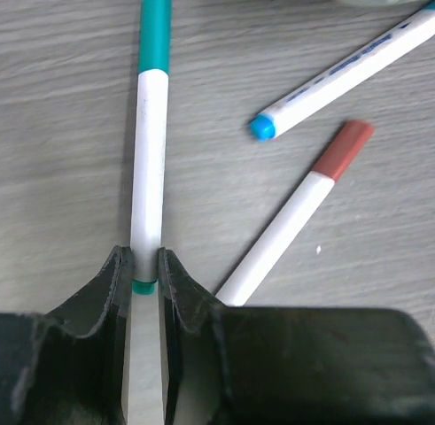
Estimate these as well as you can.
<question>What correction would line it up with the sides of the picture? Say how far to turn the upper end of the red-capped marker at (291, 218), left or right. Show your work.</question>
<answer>Ends: upper (364, 121); lower (226, 304)
Result: turn it left by 37°</answer>
